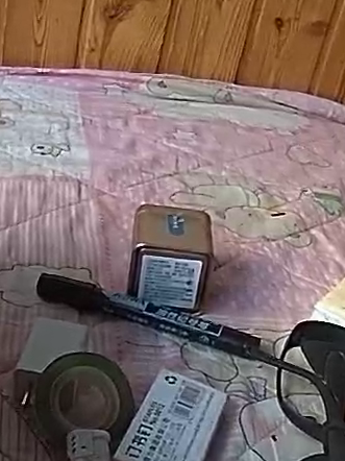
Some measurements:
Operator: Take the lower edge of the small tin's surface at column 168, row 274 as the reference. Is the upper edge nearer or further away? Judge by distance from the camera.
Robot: nearer
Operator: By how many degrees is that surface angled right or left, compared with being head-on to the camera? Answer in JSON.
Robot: {"direction": "none", "degrees": 0}
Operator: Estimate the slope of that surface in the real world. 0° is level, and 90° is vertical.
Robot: 88 degrees
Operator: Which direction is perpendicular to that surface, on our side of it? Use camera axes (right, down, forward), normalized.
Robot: x=0.01, y=0.48, z=-0.88
